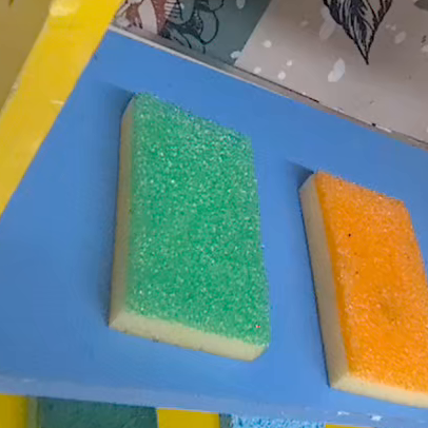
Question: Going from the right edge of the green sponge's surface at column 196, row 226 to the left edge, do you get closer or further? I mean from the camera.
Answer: closer

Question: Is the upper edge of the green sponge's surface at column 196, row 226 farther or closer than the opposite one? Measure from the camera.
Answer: farther

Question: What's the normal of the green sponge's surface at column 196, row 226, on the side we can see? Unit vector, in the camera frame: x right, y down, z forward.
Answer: (0.51, -0.54, -0.68)

